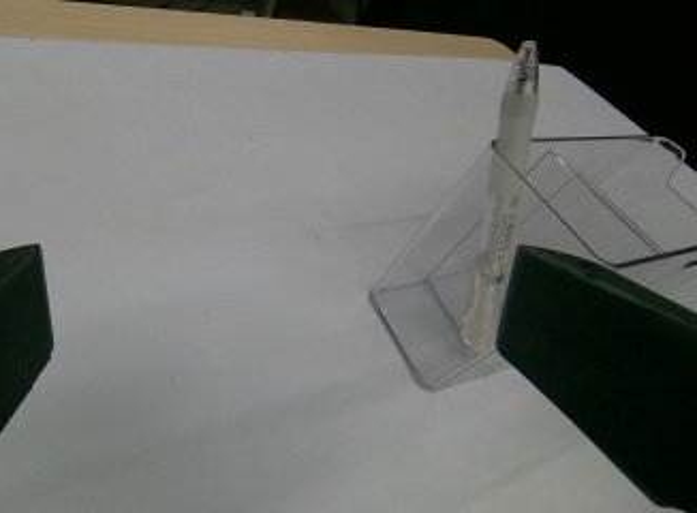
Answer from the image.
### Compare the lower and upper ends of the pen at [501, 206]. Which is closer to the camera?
The upper end

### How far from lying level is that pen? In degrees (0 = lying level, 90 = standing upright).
54 degrees

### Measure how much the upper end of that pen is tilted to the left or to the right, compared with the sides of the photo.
To the right by 10 degrees

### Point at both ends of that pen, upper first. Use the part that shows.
[531, 41] and [474, 354]

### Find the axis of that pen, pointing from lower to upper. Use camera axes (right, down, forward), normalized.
[0.07, -0.95, -0.32]

